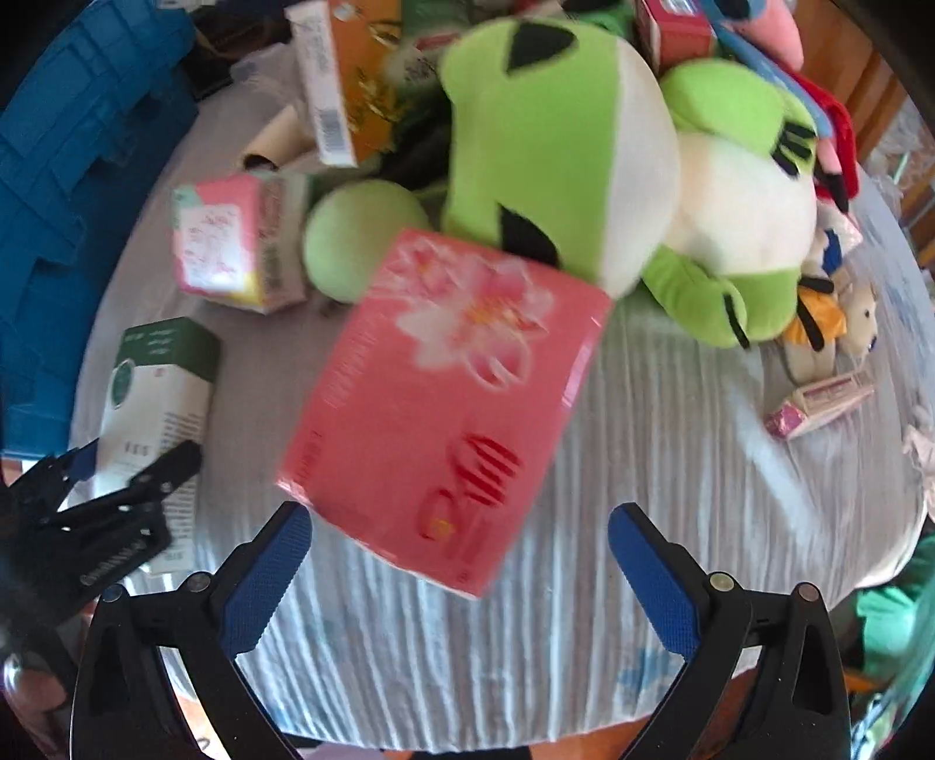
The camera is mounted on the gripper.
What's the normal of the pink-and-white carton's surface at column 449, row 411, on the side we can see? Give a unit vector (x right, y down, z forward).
x=-0.07, y=-0.22, z=-0.97
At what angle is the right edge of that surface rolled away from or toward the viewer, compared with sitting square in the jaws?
Toward by 5 deg.
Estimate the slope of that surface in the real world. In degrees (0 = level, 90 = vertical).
2 deg.
